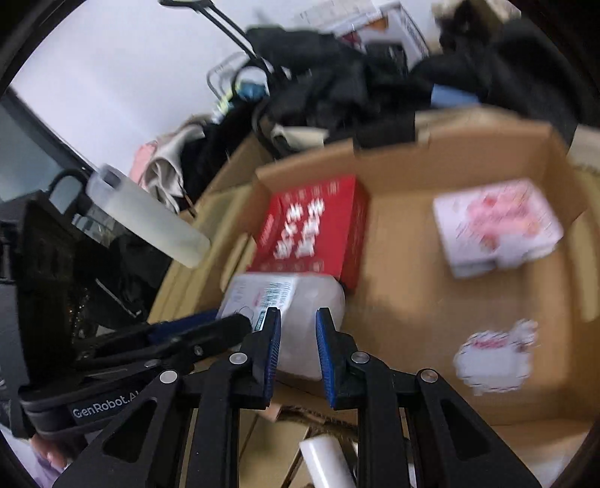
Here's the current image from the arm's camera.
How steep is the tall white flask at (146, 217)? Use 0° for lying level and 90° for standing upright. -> 87°.
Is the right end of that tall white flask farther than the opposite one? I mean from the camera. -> Yes.
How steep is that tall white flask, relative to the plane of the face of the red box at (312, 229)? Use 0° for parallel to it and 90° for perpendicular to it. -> 86°.
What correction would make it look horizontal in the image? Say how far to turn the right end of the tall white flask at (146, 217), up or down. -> Turn it 37° up.
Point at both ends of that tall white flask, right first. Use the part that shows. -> (203, 258) and (92, 174)
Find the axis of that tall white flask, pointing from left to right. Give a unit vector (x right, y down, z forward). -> x=0.49, y=0.52, z=0.70
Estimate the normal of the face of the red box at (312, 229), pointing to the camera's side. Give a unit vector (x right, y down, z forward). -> x=-0.54, y=-0.48, z=-0.69
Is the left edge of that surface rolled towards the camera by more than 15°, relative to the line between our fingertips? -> No.
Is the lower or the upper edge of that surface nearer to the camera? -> Lower.
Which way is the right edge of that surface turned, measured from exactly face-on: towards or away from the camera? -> Towards.
